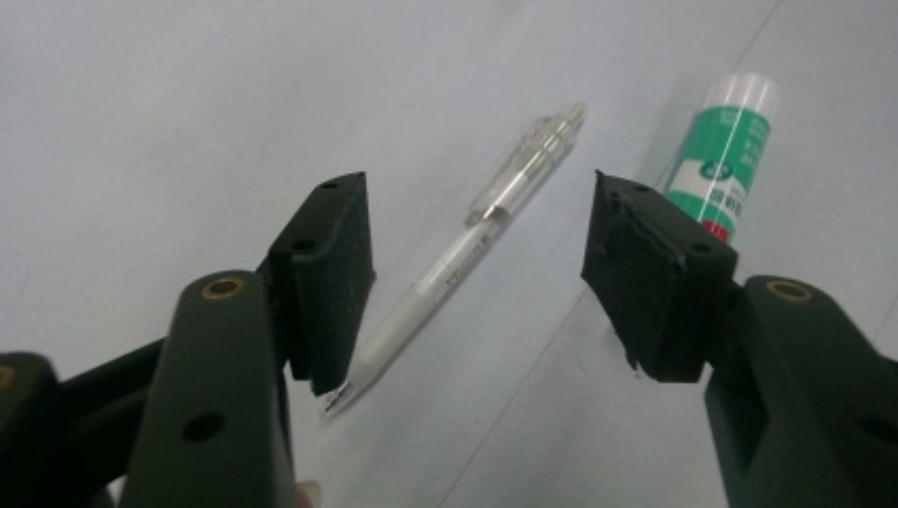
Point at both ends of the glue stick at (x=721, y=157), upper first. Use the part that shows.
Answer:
(x=750, y=74) and (x=695, y=232)
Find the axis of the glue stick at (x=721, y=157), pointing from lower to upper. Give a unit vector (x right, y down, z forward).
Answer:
(0.42, -0.89, 0.19)
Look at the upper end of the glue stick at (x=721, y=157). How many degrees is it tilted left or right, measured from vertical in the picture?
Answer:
Right by 19°
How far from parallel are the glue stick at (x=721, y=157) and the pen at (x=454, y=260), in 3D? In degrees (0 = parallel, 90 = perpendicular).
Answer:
14°
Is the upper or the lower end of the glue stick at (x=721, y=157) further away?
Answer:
The upper end
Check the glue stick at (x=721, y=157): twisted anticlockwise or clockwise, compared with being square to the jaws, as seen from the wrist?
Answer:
Clockwise
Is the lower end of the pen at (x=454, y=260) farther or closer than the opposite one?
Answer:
Closer
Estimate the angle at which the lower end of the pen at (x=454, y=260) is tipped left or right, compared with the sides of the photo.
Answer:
Left by 39°
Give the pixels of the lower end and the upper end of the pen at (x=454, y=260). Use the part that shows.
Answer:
(x=327, y=419) and (x=580, y=102)
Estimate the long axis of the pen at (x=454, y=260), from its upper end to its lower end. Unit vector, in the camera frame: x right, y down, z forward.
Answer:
(-0.62, 0.77, -0.16)
